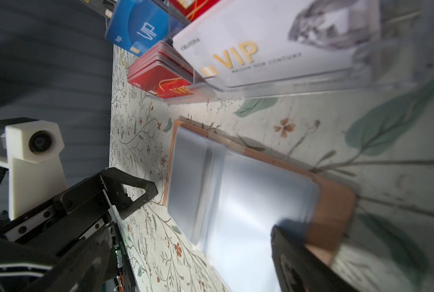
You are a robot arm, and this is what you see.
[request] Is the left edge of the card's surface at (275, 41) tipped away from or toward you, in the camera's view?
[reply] Away
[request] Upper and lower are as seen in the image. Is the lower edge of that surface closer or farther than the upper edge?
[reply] Farther
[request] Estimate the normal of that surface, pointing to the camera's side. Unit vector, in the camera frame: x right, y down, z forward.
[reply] x=-0.42, y=0.88, z=-0.22
